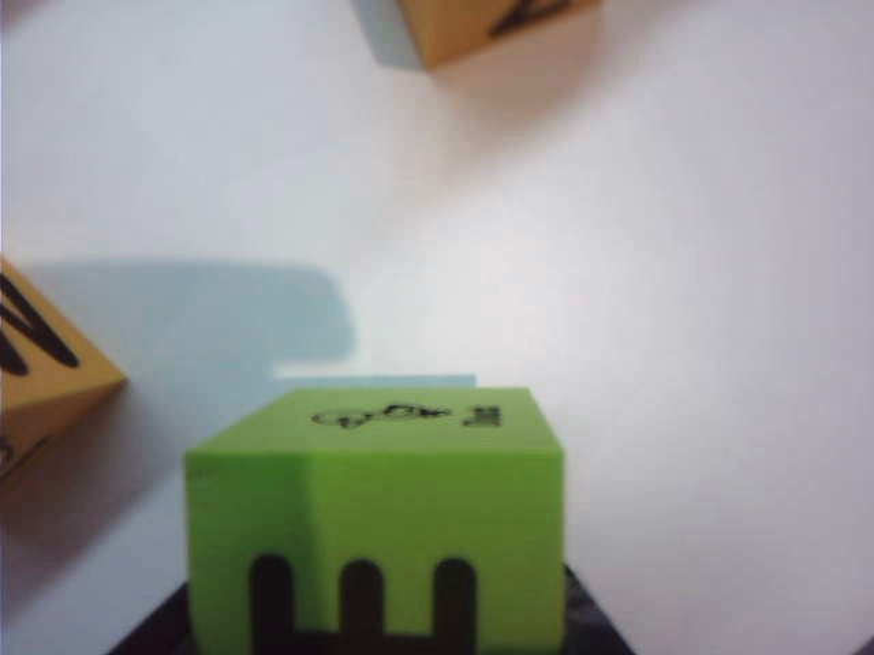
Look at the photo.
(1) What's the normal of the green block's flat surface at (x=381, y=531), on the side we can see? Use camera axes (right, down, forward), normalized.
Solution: x=-0.05, y=0.06, z=-1.00
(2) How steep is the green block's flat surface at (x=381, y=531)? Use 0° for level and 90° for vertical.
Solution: 6 degrees
